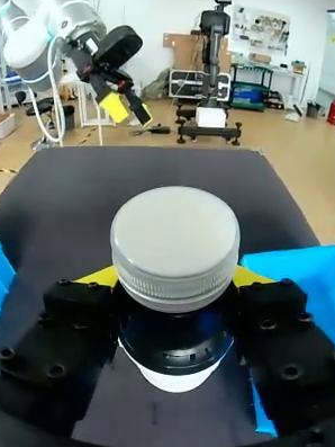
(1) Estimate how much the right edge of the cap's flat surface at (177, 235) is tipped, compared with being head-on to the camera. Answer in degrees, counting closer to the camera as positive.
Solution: 0
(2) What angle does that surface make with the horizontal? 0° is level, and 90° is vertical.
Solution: 9 deg
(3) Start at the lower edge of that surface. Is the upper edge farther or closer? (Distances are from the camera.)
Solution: farther
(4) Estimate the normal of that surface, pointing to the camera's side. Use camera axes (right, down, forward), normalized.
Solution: [-0.03, -0.60, -0.80]
